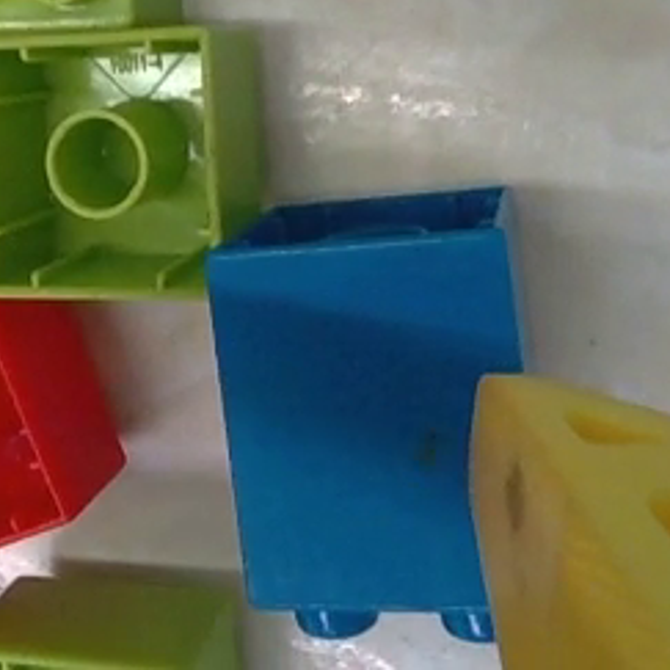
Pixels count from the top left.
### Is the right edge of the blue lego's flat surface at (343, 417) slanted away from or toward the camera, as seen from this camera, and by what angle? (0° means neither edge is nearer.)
Toward by 11 degrees

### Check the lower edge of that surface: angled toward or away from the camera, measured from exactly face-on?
Away

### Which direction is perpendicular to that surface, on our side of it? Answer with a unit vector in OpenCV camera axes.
x=-0.18, y=0.34, z=-0.92

